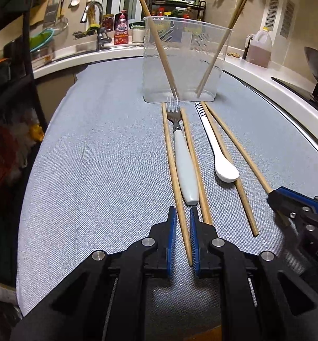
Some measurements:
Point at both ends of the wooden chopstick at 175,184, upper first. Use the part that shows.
161,103 and 191,265
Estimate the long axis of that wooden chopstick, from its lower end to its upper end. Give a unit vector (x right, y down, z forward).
[-0.08, -0.75, 0.66]
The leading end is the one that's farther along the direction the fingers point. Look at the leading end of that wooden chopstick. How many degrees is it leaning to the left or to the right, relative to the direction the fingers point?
12° left
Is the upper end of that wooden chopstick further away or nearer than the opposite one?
further away
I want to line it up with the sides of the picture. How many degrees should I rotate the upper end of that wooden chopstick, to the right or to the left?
turn it 10° right
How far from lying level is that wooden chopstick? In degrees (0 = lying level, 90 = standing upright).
0°
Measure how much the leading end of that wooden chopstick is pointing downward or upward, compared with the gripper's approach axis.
34° up
